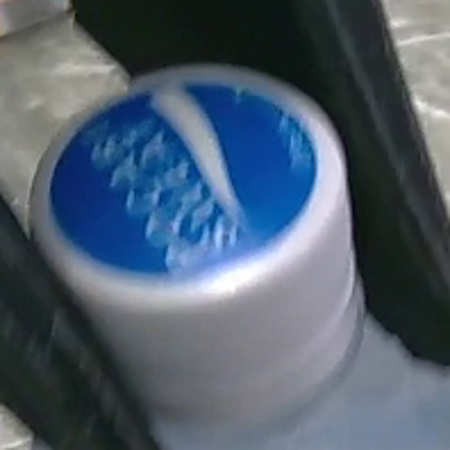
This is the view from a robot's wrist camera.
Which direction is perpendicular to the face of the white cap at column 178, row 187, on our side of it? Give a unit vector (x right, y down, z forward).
(-0.17, -0.62, -0.77)
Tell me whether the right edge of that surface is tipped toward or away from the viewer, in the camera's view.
toward
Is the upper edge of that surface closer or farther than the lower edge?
farther
